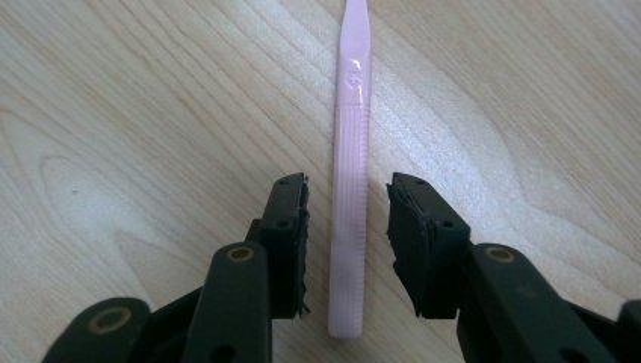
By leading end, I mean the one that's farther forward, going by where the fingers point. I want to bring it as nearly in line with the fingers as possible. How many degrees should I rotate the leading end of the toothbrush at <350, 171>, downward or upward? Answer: Turn it 74° down.
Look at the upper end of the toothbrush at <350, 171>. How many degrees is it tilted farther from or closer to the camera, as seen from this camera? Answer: 0°.
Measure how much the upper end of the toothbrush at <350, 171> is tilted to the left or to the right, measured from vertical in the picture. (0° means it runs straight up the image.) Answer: 2° right.
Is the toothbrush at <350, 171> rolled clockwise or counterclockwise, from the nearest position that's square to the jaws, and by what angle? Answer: 2° CW.
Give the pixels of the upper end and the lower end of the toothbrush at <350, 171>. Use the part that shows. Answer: <356, 0> and <344, 338>
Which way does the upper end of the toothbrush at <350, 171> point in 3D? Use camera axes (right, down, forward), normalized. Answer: [0.03, -1.00, -0.03]
